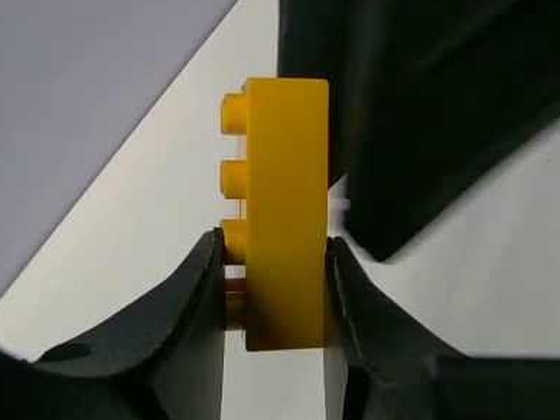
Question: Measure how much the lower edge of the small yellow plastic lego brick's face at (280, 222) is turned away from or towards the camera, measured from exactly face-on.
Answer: 4 deg away from the camera

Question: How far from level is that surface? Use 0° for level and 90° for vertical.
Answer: 35 deg

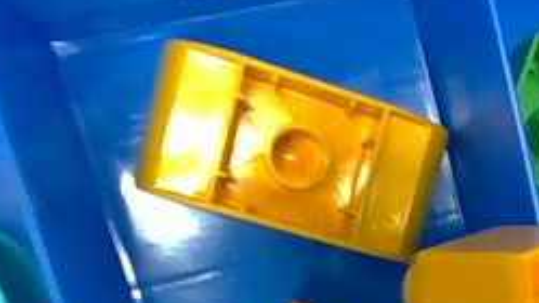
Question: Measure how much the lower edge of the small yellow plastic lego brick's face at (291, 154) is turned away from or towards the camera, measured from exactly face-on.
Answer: 1 deg towards the camera

